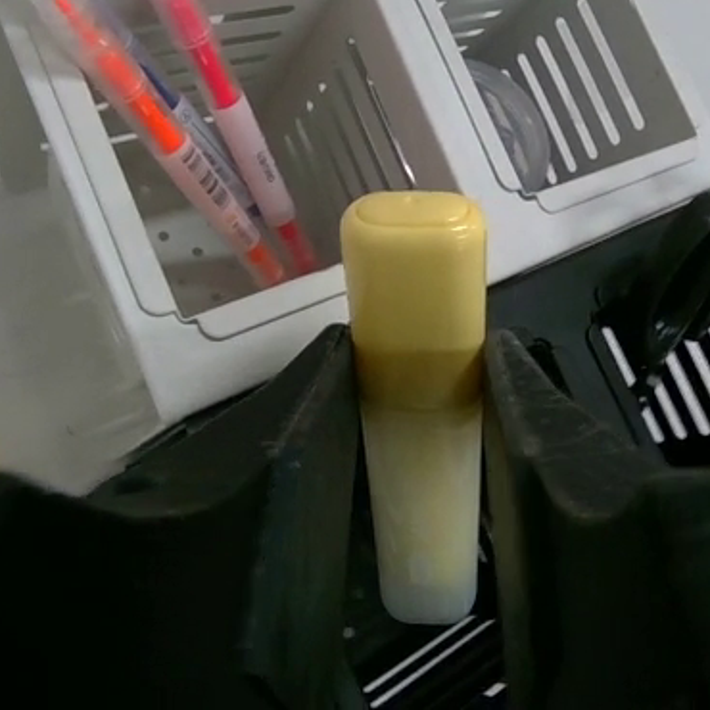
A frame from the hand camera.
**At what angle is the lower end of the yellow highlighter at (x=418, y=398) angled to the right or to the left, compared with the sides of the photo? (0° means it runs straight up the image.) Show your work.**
Ends: lower (x=437, y=623); upper (x=401, y=191)
Result: Right by 5 degrees.

